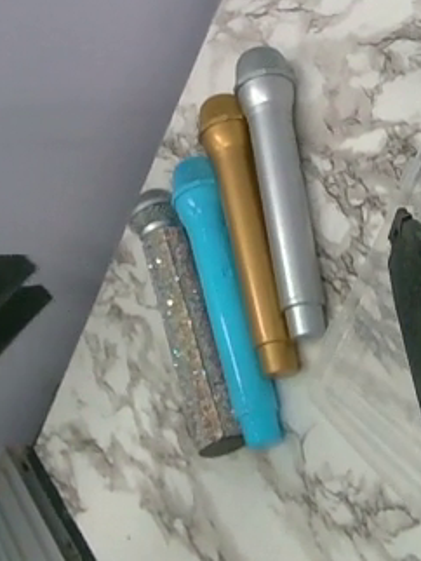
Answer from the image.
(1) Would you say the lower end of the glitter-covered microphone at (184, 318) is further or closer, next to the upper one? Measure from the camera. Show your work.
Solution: Ends: lower (219, 456); upper (152, 190)
Axis, upper to lower (right, down, forward): [0.25, 0.86, -0.44]
Result: Closer.
